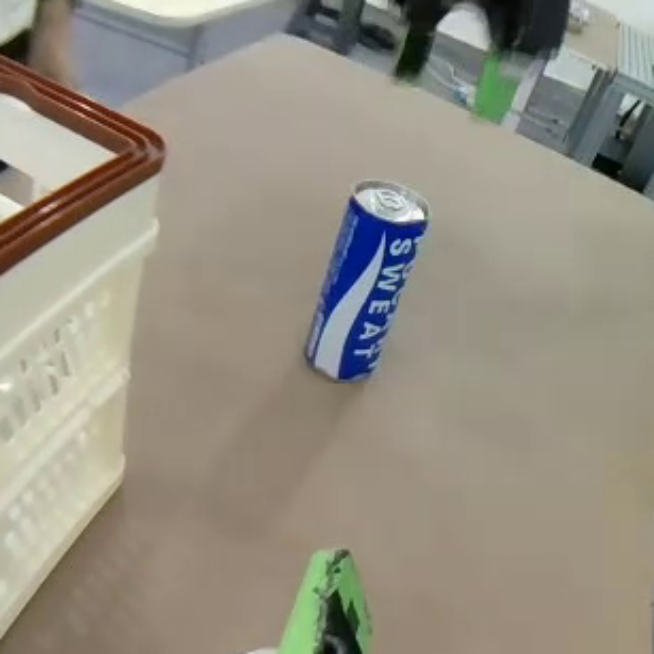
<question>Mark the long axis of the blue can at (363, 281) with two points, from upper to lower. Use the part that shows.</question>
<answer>(395, 183) and (333, 379)</answer>
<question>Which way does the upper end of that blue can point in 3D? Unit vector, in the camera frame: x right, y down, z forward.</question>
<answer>x=0.23, y=-0.80, z=-0.55</answer>
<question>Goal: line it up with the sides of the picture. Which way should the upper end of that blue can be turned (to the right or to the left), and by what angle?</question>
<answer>turn it 18° left</answer>
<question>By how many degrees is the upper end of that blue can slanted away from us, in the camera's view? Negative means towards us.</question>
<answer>-30</answer>
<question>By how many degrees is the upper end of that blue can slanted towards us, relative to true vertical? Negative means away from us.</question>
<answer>-4</answer>
